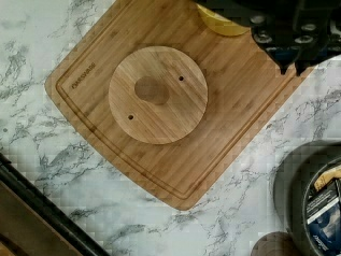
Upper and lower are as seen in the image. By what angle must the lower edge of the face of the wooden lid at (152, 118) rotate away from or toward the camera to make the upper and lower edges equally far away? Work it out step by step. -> Normal (right, down, forward): (-0.18, -0.02, -0.98)
Result: turn it 3° away from the camera
